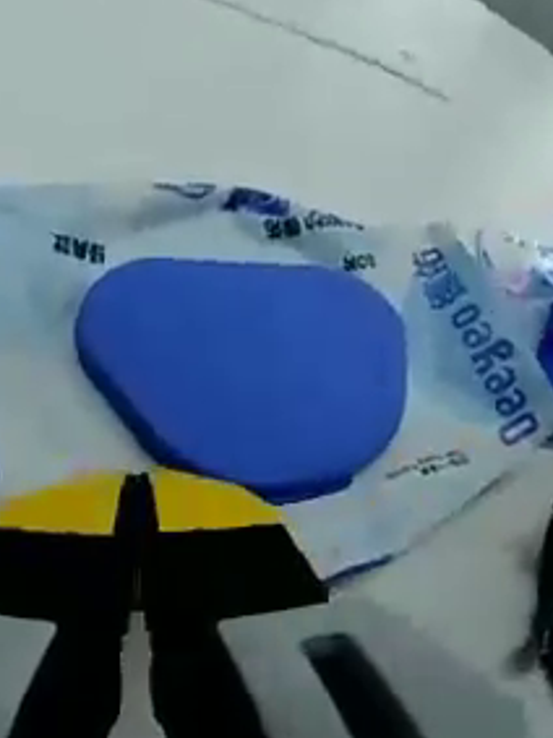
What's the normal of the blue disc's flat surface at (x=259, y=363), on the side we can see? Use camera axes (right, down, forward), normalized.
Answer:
x=0.49, y=-0.40, z=-0.77
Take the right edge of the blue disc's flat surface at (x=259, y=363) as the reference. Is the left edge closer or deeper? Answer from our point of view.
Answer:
closer
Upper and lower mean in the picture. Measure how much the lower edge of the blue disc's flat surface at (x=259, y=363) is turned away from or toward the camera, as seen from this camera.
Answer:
toward the camera by 28 deg
